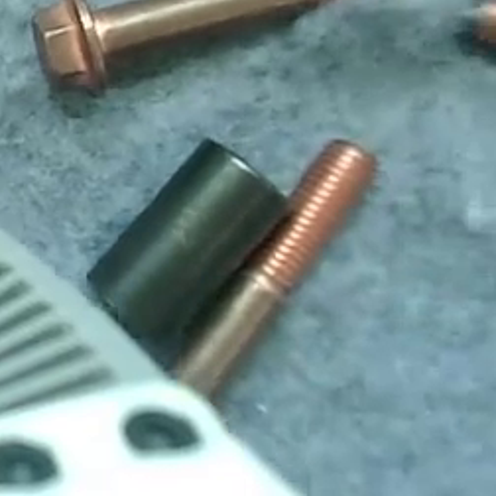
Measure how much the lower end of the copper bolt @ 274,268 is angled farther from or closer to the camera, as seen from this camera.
closer by 2°
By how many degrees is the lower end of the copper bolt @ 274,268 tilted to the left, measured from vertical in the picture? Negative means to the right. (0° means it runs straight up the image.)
34
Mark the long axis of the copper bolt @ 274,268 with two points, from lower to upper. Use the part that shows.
191,389 and 358,147
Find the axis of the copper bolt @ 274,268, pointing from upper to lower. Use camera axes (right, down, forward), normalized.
x=-0.56, y=0.83, z=-0.04
